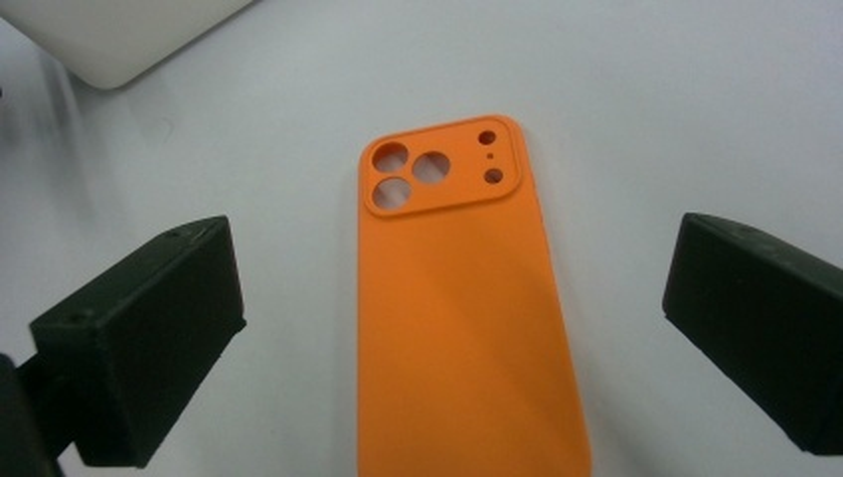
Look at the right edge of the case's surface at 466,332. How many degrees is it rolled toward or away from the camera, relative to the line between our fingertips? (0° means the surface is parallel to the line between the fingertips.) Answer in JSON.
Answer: {"direction": "toward", "degrees": 13}
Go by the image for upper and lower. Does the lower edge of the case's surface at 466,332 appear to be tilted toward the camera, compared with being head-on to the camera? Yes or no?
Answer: Yes
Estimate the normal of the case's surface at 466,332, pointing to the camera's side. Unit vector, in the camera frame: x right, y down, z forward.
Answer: x=-0.21, y=-0.43, z=-0.88
